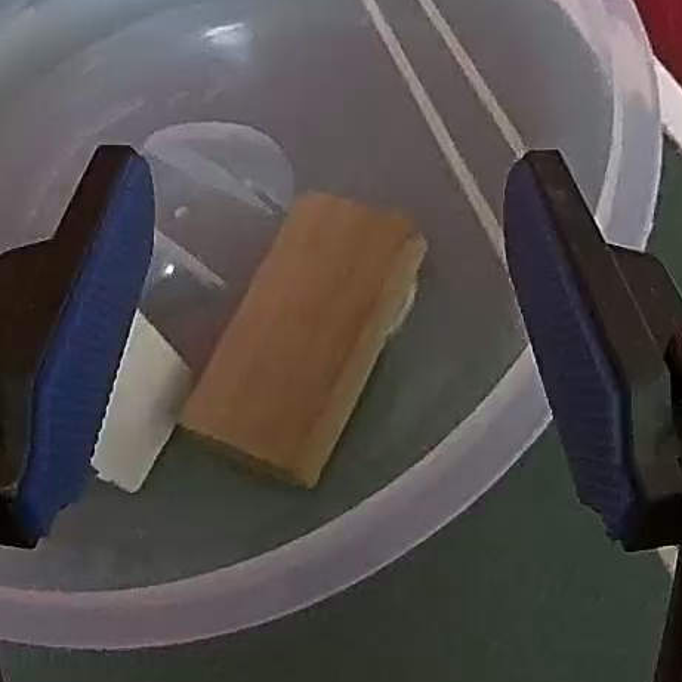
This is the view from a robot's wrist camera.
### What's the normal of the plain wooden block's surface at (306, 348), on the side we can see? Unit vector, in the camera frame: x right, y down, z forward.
[-0.24, -0.40, -0.88]

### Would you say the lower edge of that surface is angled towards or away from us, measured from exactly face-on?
Towards us

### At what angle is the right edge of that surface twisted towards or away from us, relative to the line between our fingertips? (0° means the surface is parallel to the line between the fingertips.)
15° towards us

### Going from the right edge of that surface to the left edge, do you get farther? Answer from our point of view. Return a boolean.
True

